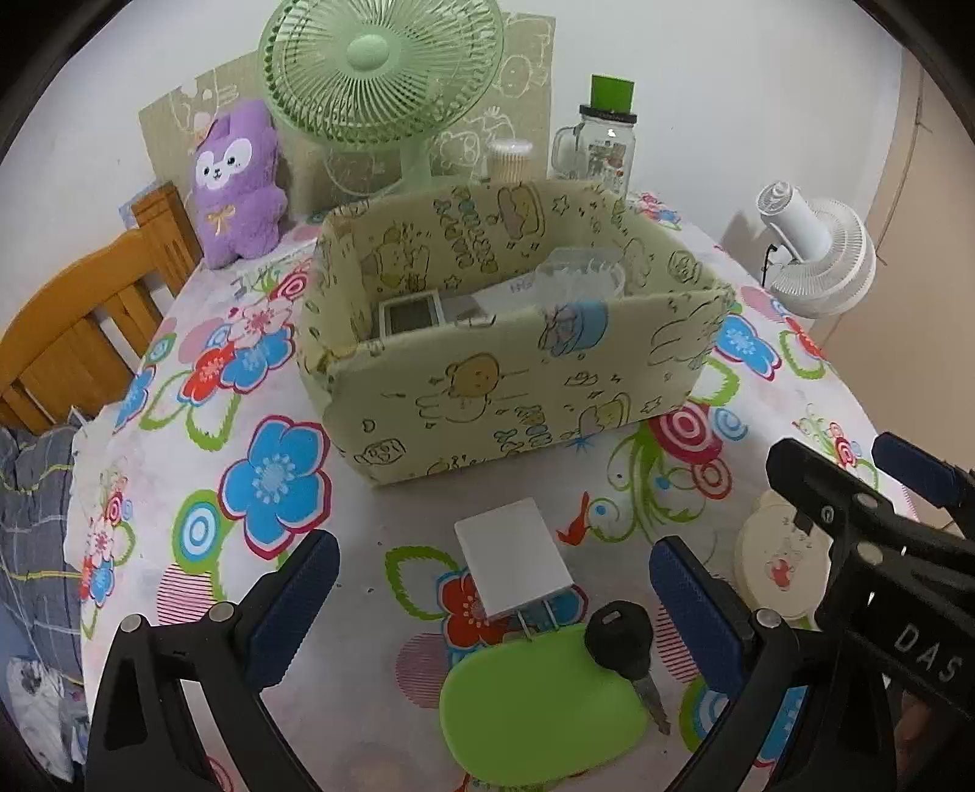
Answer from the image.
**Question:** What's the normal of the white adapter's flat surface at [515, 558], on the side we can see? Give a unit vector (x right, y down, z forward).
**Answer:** x=-0.01, y=-0.62, z=-0.78

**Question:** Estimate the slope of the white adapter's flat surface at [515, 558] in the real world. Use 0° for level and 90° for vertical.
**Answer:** 1 degree

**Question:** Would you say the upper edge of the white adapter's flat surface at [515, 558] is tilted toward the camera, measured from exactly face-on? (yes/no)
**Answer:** no

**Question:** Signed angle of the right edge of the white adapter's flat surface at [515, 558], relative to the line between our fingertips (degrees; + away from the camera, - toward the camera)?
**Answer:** -1

